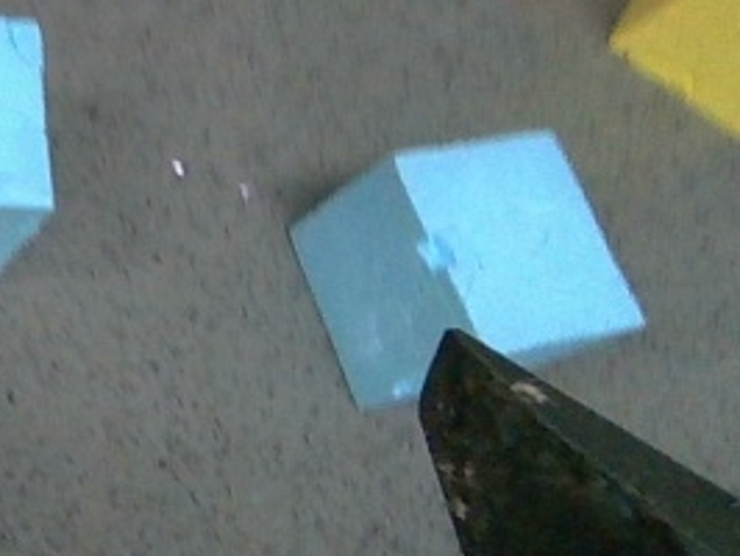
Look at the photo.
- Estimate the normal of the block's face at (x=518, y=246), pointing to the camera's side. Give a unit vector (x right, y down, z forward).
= (0.53, -0.37, -0.76)
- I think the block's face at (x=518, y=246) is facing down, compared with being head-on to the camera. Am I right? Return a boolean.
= false
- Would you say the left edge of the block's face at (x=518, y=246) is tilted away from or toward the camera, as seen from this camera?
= toward
